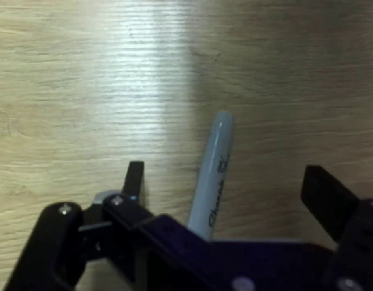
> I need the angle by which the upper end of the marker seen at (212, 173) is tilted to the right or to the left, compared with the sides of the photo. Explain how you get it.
Ends: upper (225, 111); lower (198, 238)
Result: 12° to the right
